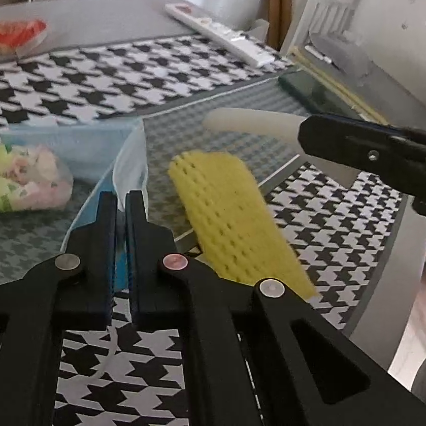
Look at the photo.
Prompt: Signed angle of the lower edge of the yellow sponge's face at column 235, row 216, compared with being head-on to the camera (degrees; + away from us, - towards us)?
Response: -28

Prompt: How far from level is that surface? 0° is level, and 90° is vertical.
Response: 12°

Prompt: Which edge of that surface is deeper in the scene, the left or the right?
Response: the right edge

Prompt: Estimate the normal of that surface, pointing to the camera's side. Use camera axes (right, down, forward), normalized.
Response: [0.22, -0.46, -0.86]

